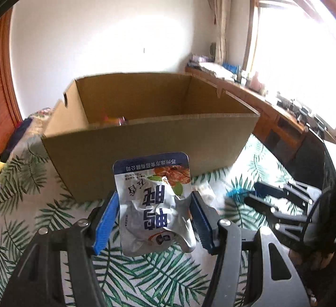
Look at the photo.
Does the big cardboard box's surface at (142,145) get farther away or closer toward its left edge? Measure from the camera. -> closer
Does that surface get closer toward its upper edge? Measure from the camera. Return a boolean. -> true
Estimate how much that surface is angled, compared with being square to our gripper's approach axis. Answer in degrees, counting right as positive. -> 23
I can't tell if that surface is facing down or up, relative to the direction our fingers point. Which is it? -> down
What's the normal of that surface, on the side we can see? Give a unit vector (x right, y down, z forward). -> [0.39, 0.69, -0.61]
